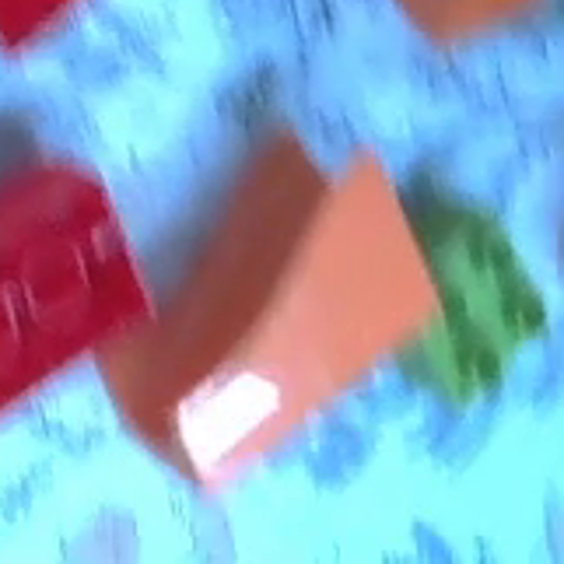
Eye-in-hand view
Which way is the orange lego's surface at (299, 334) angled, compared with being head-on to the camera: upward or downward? Down.
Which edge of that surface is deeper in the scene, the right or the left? Right.
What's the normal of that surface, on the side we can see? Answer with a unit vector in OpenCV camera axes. (0.54, 0.22, -0.81)
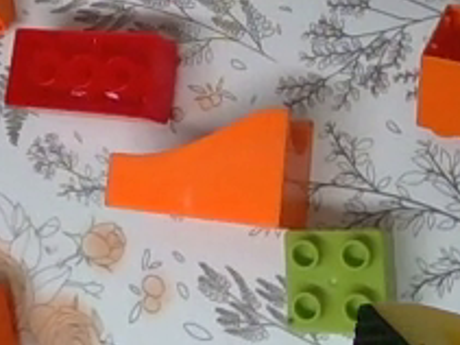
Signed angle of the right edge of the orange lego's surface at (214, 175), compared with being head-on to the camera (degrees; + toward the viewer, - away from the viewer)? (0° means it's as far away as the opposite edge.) 21
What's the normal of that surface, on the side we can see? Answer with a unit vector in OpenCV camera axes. (-0.34, -0.07, -0.94)
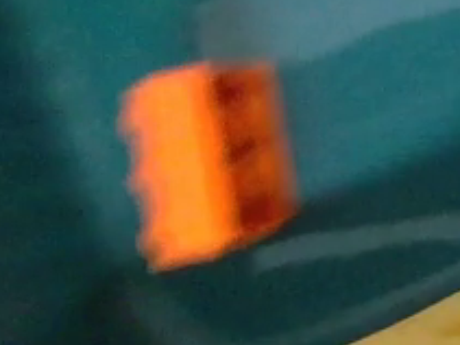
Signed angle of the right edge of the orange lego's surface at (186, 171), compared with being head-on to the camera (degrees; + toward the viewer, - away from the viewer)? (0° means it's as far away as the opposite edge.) 34
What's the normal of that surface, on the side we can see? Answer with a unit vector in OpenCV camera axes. (-0.53, 0.12, -0.84)
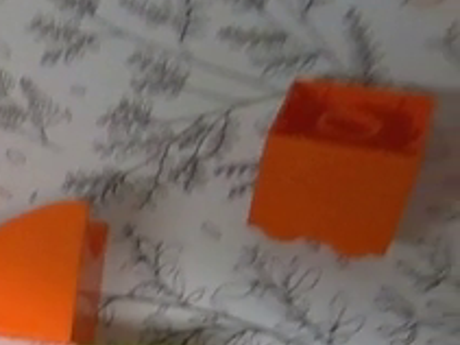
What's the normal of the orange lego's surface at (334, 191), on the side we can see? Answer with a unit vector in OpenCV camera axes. (-0.23, 0.47, -0.85)
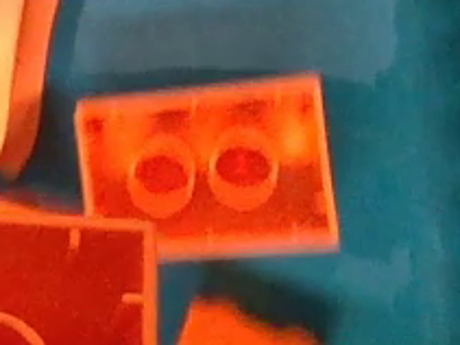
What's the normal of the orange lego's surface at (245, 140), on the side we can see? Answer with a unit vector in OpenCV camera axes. (0.00, 0.07, -1.00)
